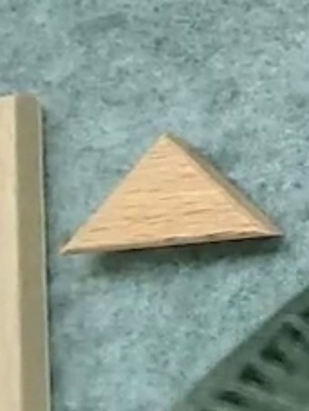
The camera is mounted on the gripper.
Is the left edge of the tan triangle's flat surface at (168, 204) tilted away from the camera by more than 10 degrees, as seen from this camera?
Yes.

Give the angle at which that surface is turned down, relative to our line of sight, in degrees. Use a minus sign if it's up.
-5

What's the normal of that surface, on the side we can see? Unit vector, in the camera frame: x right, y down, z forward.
[-0.51, -0.07, -0.85]

